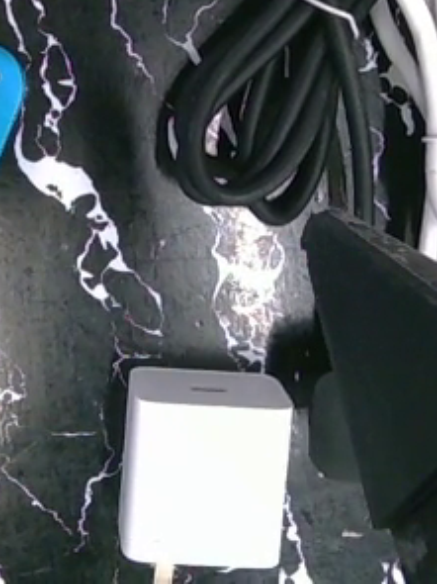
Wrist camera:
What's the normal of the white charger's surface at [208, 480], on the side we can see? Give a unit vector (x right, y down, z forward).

(0.14, 0.26, -0.96)

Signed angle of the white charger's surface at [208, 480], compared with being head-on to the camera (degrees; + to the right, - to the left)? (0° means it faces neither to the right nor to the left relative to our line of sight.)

8

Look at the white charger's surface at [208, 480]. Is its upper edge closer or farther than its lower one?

Closer.

